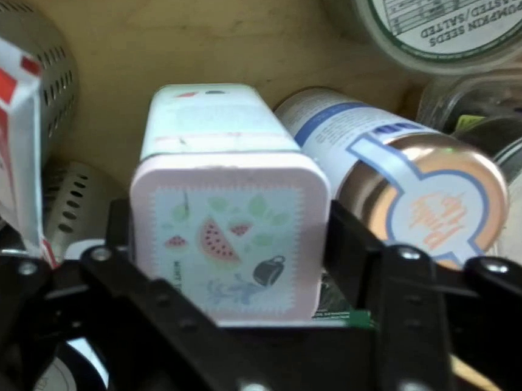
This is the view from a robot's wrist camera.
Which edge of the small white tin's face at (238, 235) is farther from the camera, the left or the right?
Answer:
the right edge
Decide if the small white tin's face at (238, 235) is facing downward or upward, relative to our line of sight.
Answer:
down
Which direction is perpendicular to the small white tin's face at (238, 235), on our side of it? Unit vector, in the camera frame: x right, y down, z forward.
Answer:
[0.21, 0.41, -0.89]
